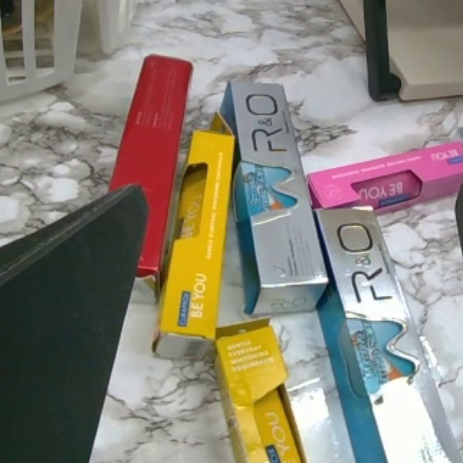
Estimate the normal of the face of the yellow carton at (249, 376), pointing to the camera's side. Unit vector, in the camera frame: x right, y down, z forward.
x=0.14, y=-0.50, z=-0.85
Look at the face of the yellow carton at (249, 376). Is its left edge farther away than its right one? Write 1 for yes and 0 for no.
0
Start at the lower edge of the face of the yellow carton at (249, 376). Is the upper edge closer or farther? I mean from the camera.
farther
